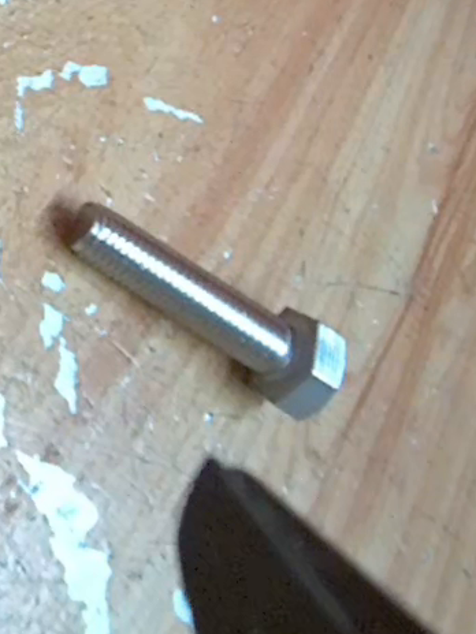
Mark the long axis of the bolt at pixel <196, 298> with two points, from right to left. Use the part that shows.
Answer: <337, 393> and <74, 217>
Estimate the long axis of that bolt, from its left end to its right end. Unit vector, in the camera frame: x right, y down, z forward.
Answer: x=0.73, y=0.47, z=0.49
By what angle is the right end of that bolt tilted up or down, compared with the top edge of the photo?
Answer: 34° down
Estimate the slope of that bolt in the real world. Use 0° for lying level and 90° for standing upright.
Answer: 5°
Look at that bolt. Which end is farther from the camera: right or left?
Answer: the right end
